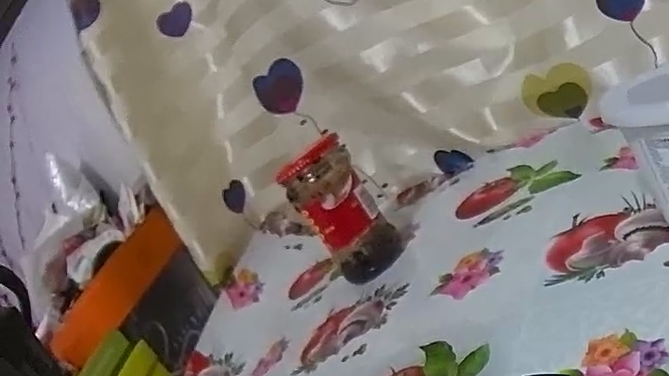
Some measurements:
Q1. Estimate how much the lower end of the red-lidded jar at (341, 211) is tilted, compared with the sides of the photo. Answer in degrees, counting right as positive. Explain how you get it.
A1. Ends: lower (380, 274); upper (304, 149)
Result: 32

